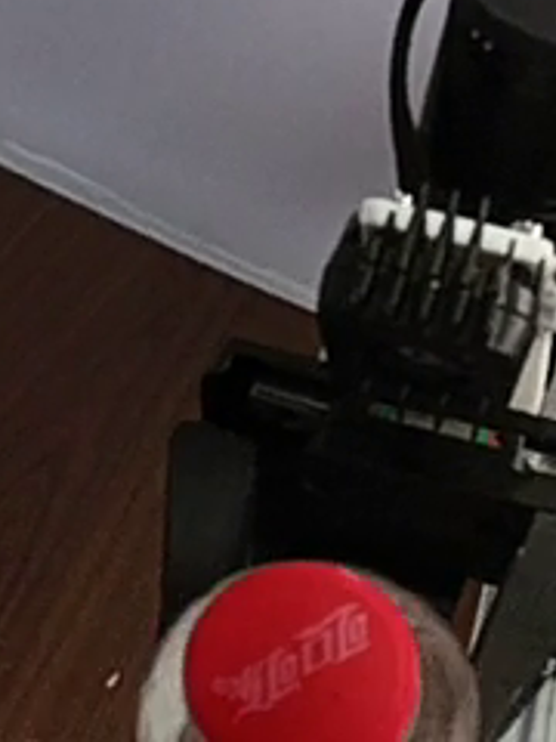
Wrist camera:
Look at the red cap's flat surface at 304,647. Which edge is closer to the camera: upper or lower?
The lower edge.

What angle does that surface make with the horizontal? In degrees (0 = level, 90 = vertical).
29 degrees.

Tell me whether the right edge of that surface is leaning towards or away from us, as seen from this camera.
Towards us.

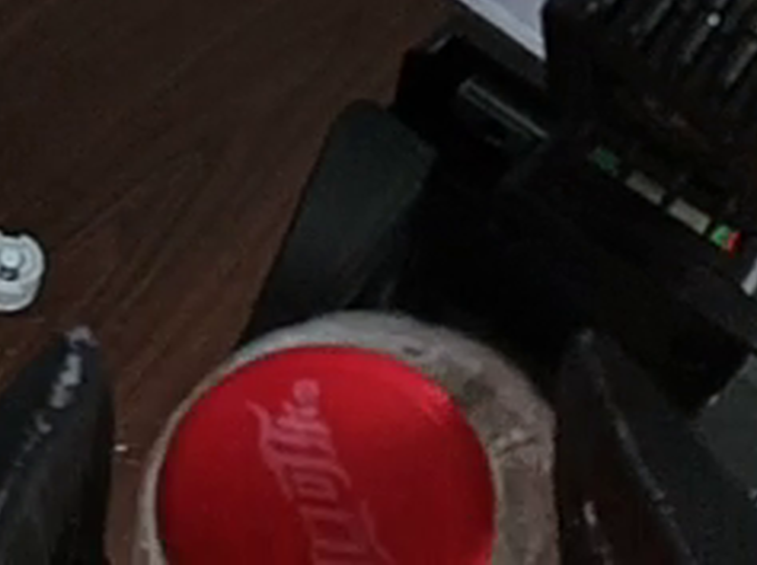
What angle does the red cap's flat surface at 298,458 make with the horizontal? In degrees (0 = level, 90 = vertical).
37 degrees.

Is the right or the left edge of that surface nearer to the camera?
The right edge.

